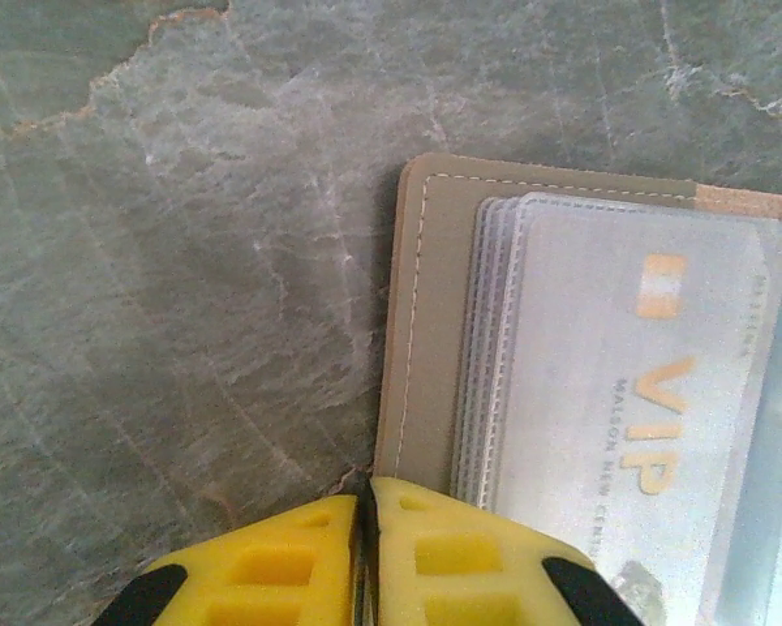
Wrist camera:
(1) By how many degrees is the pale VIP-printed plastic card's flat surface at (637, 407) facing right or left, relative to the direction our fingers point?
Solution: right by 16°
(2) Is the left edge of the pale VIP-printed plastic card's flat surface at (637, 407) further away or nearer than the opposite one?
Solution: nearer
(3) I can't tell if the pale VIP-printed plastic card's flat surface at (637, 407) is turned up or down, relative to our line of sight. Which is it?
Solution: down
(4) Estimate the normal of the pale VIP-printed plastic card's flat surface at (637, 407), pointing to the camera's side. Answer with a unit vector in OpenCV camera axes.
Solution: x=0.31, y=0.19, z=-0.93
